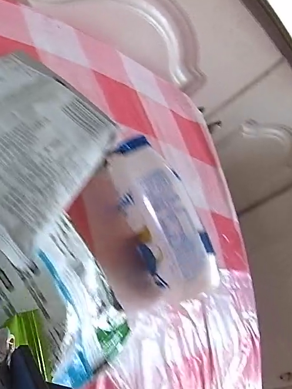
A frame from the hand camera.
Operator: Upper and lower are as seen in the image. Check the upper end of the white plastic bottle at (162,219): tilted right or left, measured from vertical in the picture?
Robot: left
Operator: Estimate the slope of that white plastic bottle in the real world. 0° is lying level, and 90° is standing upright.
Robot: 2°
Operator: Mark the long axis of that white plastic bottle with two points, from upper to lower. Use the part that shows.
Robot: (122,143) and (195,297)
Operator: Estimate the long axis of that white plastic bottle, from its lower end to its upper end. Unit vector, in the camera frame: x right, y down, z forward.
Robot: [-0.46, -0.88, 0.14]
